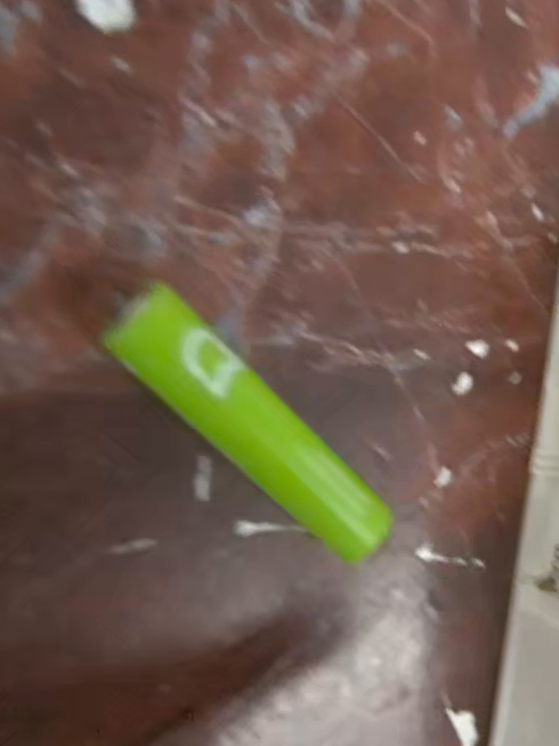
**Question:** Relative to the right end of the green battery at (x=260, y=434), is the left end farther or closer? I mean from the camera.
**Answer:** Closer

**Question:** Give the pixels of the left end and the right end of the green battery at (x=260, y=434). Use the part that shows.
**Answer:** (x=130, y=307) and (x=377, y=547)

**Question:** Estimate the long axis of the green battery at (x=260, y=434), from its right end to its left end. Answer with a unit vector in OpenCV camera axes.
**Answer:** x=-0.68, y=-0.68, z=-0.26

